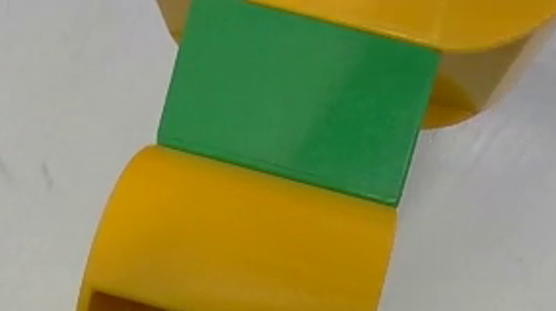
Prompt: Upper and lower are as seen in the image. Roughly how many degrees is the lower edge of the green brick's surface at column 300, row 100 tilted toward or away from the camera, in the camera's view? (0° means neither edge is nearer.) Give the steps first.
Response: Normal (right, down, forward): x=0.00, y=-0.35, z=-0.94
Result: toward by 24°

